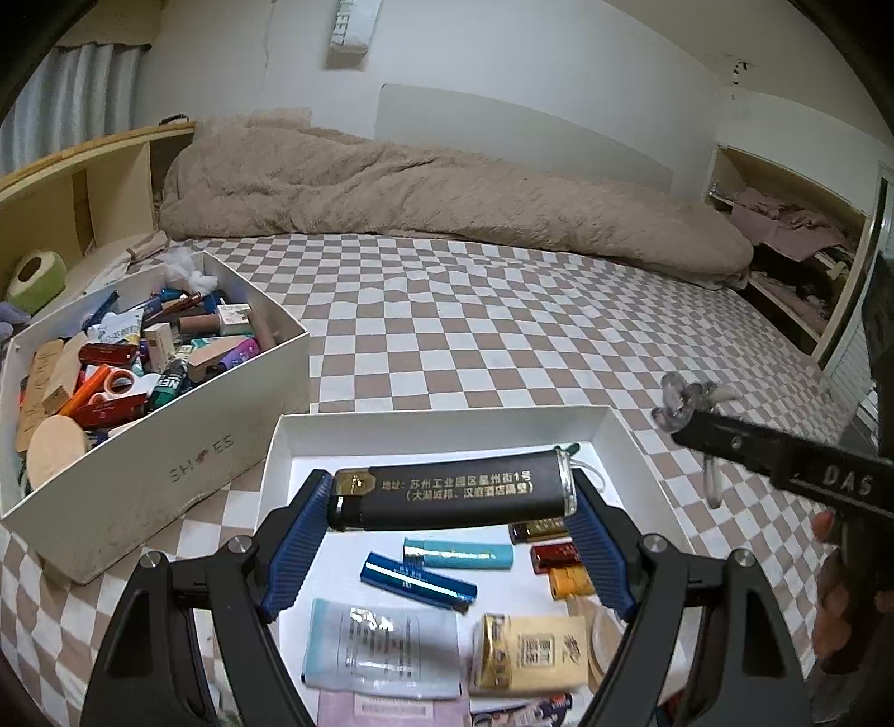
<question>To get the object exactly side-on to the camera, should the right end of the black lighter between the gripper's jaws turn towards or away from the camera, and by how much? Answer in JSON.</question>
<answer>{"turn": "away", "degrees": 5}</answer>
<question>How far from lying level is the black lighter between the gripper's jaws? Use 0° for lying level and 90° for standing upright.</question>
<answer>15°</answer>
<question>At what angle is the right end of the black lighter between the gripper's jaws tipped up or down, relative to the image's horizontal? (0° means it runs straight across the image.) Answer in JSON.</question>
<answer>{"direction": "up", "degrees": 5}</answer>
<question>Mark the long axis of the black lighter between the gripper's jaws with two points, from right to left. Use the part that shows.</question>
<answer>x=574, y=479 and x=326, y=501</answer>
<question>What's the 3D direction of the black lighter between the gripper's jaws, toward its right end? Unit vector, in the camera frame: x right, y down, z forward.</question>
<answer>(0.99, -0.12, -0.05)</answer>
